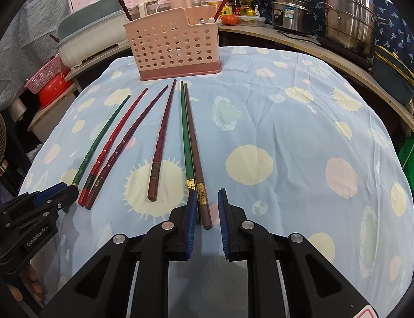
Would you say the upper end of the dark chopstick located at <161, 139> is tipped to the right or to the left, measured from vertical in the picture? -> right
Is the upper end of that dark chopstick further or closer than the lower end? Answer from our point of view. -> further
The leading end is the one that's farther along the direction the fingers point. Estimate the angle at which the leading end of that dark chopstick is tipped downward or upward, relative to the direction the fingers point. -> 36° up
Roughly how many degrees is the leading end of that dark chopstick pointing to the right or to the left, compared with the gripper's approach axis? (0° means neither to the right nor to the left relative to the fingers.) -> 4° left
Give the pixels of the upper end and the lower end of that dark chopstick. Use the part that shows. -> <175, 78> and <151, 201>
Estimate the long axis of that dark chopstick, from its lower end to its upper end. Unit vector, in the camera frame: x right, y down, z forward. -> x=-0.05, y=-0.79, z=0.61
